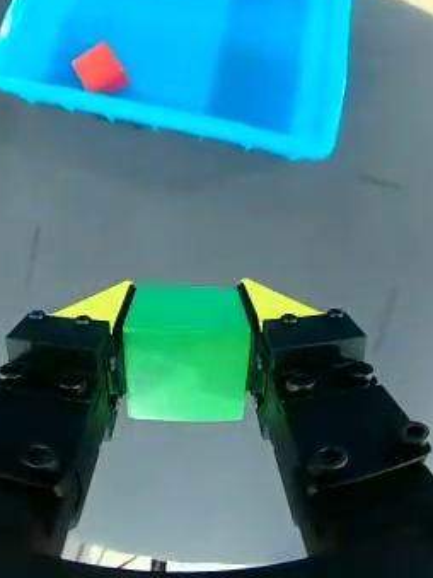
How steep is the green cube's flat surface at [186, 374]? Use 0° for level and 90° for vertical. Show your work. Normal (right, down, forward): x=0.08, y=0.34, z=-0.94
Up: x=0.07, y=0.25, z=-0.96
Result: 5°
